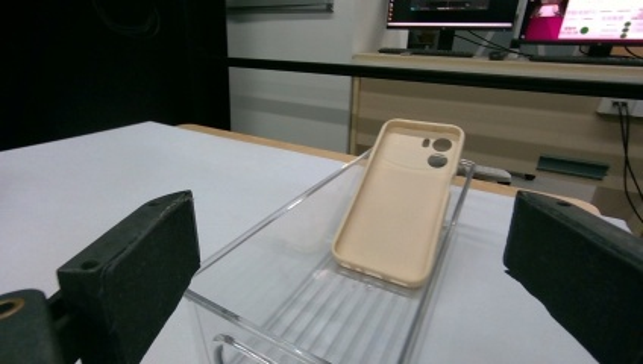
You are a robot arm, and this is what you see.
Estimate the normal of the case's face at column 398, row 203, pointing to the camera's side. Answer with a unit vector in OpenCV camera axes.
(-0.17, -0.61, -0.77)

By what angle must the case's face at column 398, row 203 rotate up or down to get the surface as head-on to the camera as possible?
turn it down by 34°

